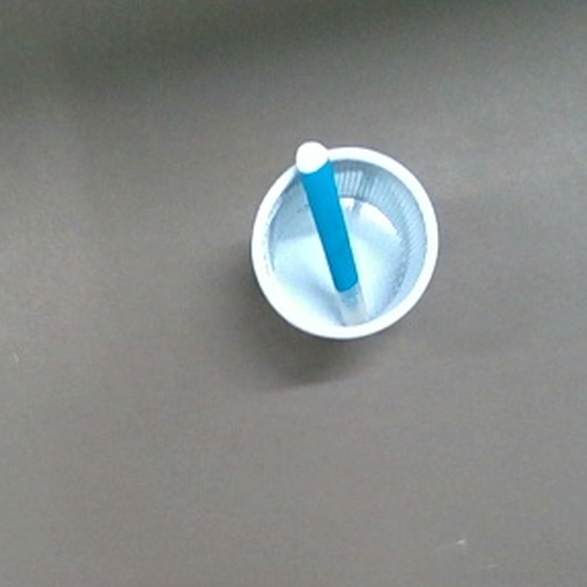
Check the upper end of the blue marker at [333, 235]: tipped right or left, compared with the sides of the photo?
left
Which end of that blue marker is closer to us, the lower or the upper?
upper
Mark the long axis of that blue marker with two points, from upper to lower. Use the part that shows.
[308, 142] and [357, 324]
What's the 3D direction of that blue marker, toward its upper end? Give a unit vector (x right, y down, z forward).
[-0.22, -0.57, -0.79]
